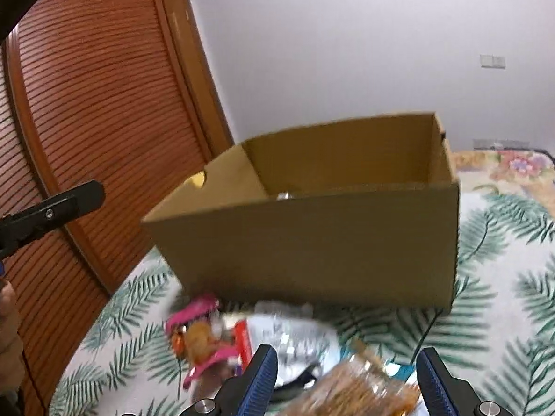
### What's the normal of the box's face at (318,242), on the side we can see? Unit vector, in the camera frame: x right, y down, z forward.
[-0.36, 0.55, -0.75]

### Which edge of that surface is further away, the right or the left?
The left edge.

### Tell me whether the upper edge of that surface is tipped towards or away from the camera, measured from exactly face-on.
Towards the camera.

